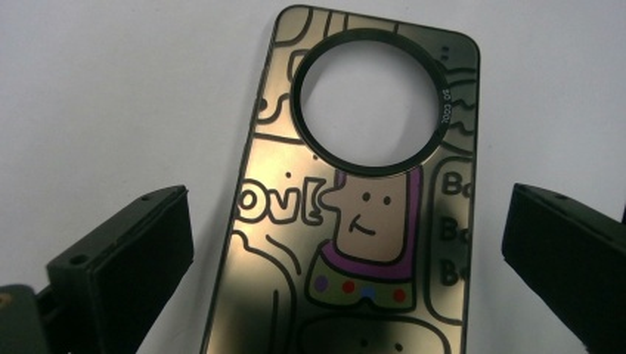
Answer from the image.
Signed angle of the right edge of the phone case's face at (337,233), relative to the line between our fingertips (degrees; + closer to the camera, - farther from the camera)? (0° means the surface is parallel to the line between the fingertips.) -1
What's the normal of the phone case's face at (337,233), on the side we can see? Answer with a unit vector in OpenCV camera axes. [0.02, -0.21, -0.98]
